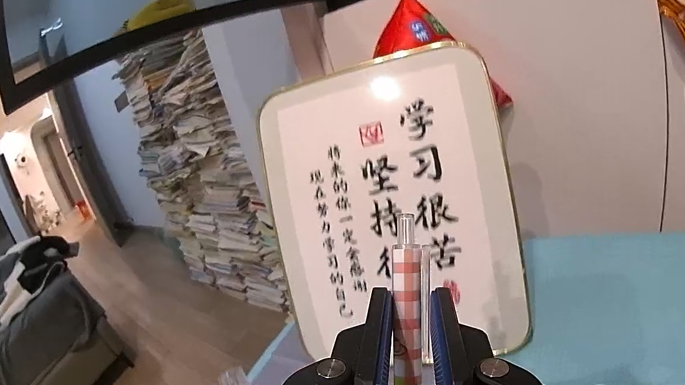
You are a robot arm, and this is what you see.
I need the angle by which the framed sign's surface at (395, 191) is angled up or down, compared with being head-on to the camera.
2 degrees down
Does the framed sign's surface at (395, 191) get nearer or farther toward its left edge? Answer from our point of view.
farther
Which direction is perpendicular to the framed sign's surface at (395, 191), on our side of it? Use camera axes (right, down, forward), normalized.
(-0.36, 0.03, -0.93)
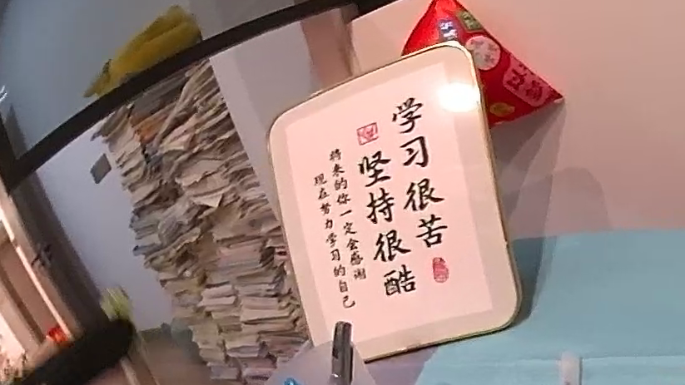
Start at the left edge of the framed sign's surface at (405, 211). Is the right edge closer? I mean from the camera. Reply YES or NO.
YES
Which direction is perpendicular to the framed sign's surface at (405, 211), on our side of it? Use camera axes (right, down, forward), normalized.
(-0.49, -0.05, -0.87)
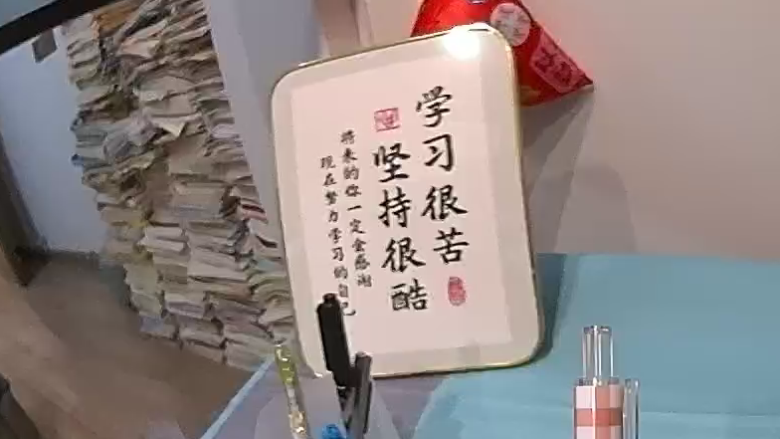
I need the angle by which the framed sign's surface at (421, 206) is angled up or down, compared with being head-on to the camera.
1 degree down
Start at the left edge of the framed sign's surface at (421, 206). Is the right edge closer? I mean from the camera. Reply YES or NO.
YES
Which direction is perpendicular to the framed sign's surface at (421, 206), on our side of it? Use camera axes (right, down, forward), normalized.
(-0.35, 0.03, -0.93)
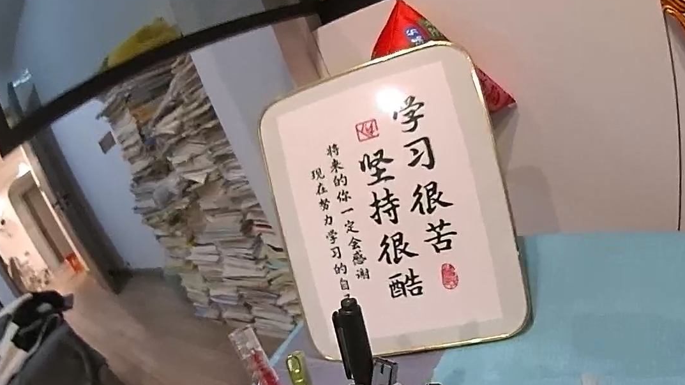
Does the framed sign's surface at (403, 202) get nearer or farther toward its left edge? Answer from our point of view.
farther
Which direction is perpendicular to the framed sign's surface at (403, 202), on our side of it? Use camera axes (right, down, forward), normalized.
(-0.38, -0.01, -0.92)
